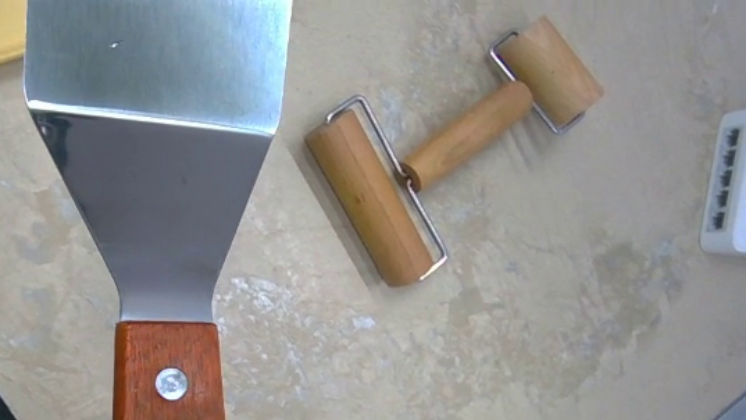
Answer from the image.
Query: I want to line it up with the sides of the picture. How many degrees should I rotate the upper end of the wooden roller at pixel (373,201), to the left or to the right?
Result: turn it right by 29 deg
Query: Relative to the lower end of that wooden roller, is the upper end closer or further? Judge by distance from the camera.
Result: closer
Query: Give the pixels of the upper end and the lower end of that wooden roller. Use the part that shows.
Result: (329,120) and (416,281)
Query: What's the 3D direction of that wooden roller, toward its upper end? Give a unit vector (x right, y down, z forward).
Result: [-0.47, -0.85, -0.24]
